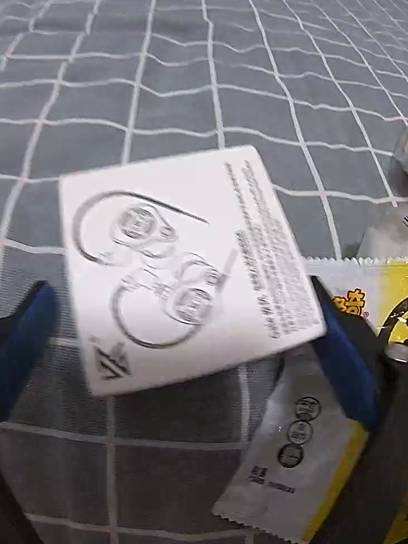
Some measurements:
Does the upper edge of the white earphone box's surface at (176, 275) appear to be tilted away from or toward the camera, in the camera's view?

away from the camera

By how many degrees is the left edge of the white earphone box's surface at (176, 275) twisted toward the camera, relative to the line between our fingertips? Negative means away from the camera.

1

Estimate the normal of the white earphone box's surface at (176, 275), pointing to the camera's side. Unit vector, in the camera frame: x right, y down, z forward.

x=0.10, y=-0.27, z=-0.96

